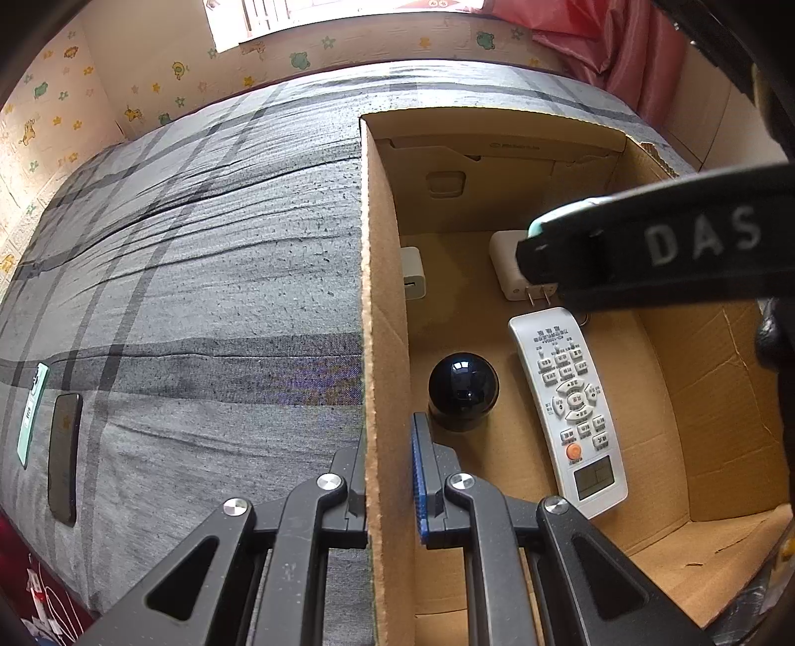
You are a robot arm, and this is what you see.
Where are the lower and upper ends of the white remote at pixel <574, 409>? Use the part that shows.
<597, 515> and <537, 306>
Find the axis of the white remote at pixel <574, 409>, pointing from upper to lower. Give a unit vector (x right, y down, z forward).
x=0.21, y=0.88, z=-0.42
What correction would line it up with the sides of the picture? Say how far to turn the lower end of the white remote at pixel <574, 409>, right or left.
Turn it left by 16°
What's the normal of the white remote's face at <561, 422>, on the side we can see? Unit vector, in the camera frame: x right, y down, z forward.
x=-0.06, y=-0.43, z=-0.90
